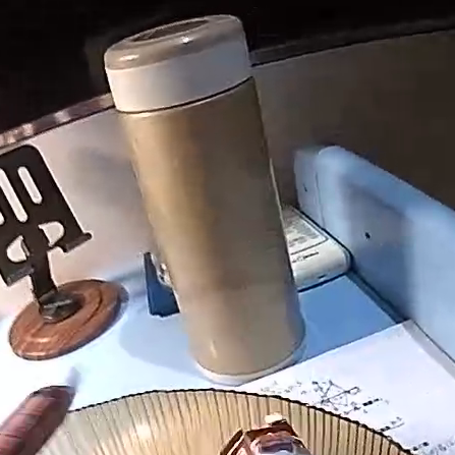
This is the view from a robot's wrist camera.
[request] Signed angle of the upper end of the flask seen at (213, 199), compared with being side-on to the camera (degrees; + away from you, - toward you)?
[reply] -25
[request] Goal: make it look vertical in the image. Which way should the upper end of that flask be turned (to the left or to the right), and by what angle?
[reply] turn it to the right by 15 deg
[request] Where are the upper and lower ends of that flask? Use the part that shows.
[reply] (168, 23) and (261, 377)
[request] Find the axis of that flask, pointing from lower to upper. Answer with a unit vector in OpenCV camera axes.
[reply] x=-0.23, y=-0.87, z=-0.44
